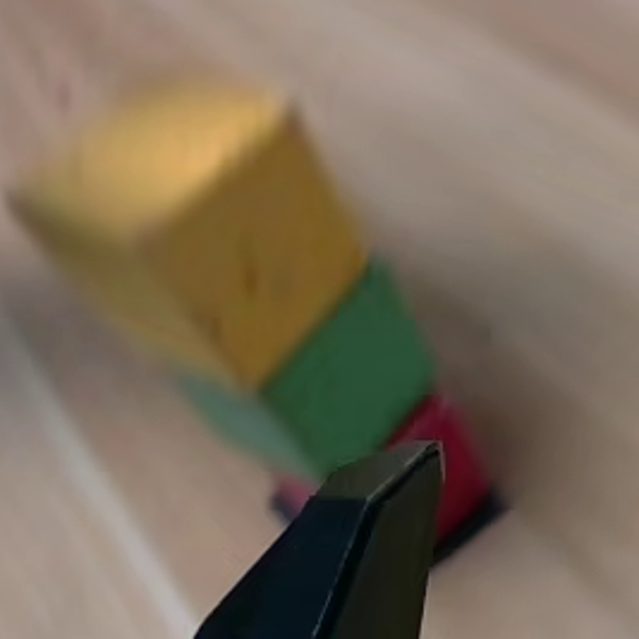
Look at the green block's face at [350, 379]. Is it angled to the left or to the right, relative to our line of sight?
To the right
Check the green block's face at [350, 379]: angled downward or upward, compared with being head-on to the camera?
Downward
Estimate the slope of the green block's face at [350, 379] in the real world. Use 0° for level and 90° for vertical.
87°
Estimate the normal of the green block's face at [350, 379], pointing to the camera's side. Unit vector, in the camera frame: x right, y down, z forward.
(0.63, 0.27, -0.73)
